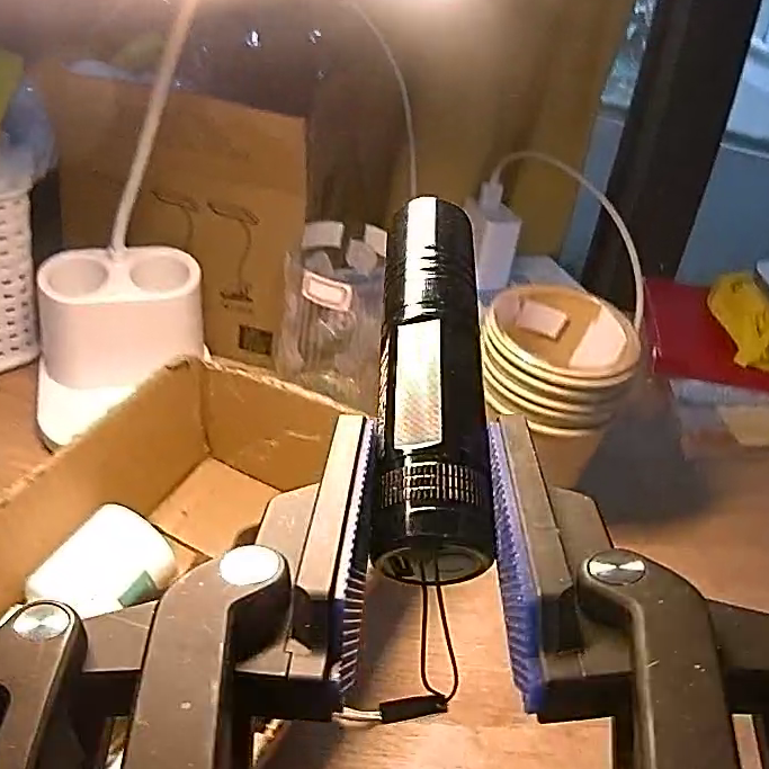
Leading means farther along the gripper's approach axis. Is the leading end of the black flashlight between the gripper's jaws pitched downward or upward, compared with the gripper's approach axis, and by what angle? 23° up
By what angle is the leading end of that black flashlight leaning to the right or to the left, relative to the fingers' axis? 0°
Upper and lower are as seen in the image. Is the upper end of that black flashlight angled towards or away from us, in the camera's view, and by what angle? 44° away
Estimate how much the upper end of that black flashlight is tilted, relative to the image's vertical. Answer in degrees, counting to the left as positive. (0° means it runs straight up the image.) 1
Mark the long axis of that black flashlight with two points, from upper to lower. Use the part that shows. [429, 197] and [433, 584]
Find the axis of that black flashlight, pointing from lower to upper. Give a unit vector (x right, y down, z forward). (0.04, -0.76, 0.65)
